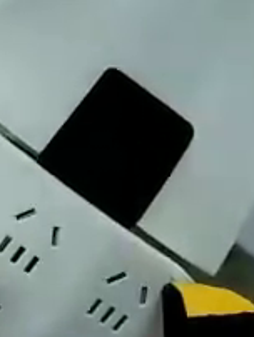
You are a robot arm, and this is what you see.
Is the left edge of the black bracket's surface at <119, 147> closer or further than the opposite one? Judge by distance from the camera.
closer
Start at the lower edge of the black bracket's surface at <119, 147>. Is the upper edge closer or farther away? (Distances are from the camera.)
farther away
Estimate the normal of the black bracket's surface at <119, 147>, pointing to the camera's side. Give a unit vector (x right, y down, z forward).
(0.23, -0.12, -0.97)
